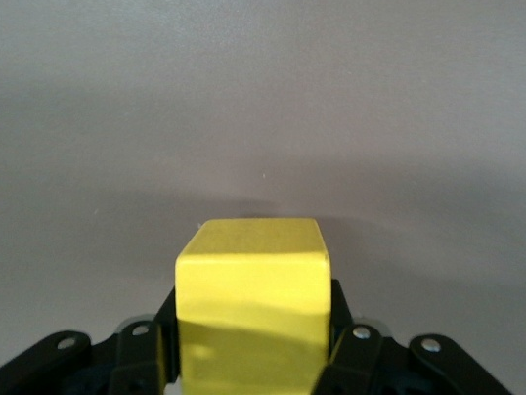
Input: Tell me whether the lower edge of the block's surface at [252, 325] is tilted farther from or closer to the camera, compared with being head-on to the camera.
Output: farther from the camera
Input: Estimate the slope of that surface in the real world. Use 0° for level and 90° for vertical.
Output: 8°
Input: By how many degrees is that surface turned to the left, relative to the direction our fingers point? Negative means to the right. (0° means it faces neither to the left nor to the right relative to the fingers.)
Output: -2
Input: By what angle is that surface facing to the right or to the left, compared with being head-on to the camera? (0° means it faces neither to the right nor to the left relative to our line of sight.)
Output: to the left by 3°
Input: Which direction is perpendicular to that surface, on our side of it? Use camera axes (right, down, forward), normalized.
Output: [-0.03, 0.17, -0.99]
